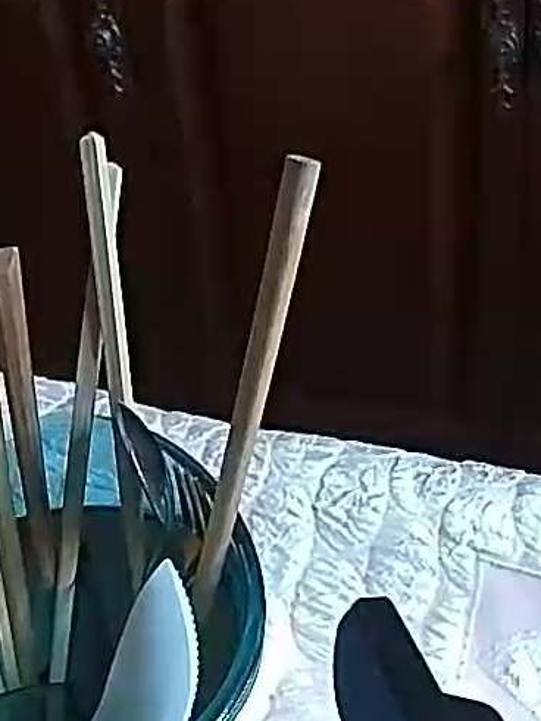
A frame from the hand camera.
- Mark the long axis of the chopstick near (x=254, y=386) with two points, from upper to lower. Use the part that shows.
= (x=304, y=156) and (x=197, y=614)
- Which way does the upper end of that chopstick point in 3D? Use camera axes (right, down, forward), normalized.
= (0.22, -0.91, -0.34)
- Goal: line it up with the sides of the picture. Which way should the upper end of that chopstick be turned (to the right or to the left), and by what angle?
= turn it 13 degrees to the left
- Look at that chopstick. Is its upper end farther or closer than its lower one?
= closer
